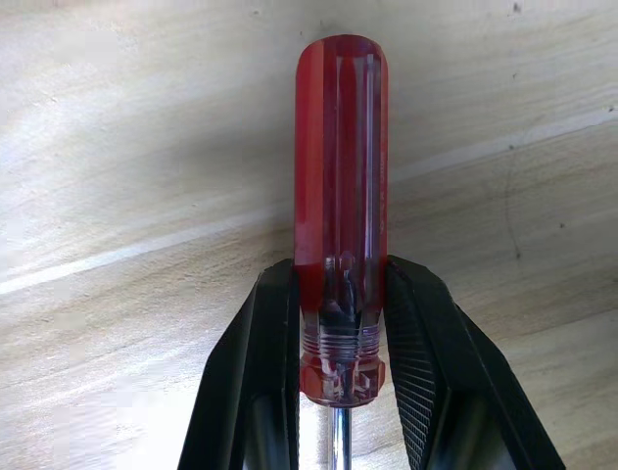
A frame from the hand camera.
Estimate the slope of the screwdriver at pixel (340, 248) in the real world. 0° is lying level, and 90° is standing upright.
1 degree
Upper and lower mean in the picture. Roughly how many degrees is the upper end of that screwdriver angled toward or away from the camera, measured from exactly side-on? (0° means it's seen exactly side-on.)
7 degrees toward
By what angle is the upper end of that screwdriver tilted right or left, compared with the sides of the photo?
0 degrees
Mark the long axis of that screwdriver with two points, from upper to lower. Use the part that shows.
(338, 35) and (341, 469)
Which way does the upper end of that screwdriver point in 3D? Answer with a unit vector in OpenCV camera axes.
x=-0.01, y=-1.00, z=-0.05
